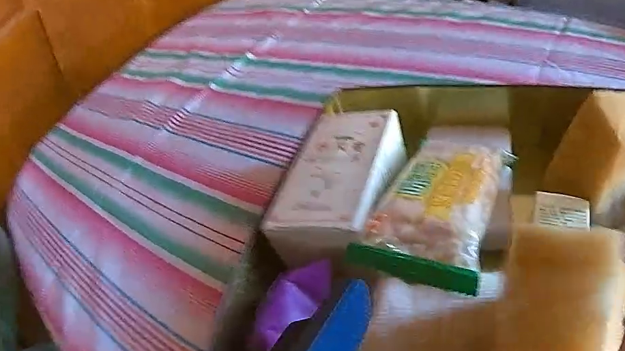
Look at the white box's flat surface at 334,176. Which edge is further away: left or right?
left

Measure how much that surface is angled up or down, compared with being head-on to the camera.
51 degrees up

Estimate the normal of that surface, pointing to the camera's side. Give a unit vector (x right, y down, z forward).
x=-0.33, y=-0.75, z=-0.58

